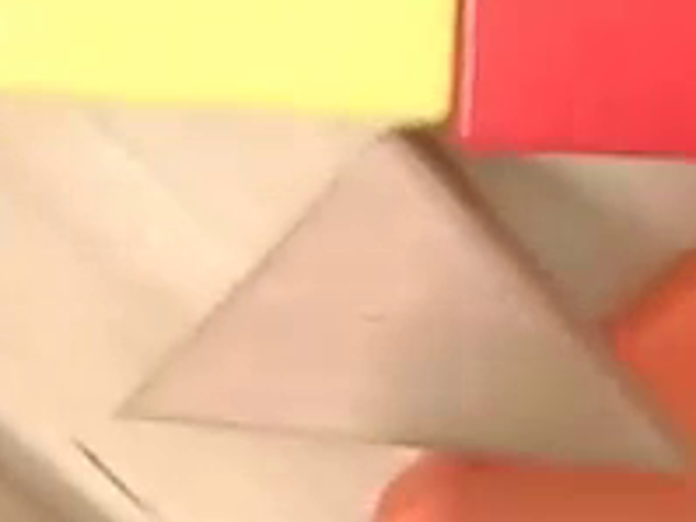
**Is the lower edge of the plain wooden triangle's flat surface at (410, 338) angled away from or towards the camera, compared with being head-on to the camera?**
Away from the camera.

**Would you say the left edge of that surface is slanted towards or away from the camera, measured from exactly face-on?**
Away from the camera.

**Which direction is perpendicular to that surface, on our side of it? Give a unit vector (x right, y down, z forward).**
[-0.19, 0.34, -0.92]

